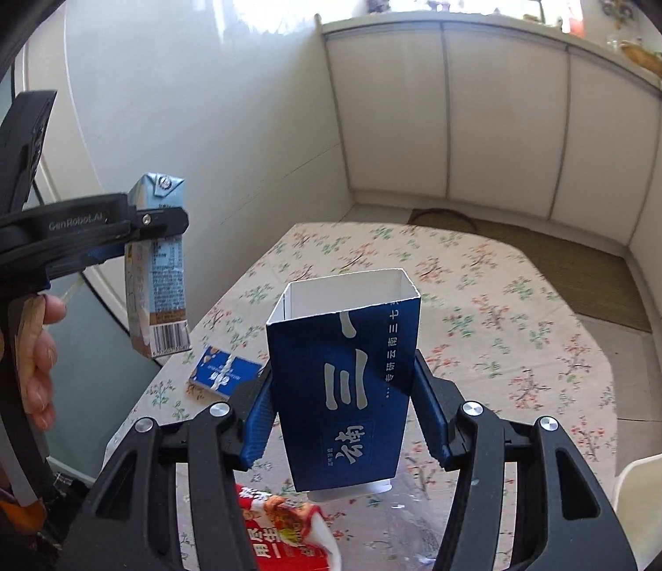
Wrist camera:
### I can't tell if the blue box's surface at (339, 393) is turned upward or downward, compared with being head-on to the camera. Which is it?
downward

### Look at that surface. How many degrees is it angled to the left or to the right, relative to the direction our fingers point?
9 degrees to the right

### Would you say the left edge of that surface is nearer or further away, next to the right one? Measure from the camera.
nearer

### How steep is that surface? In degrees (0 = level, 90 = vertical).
61 degrees

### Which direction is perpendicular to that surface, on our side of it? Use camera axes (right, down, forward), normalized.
(0.11, 0.22, -0.97)

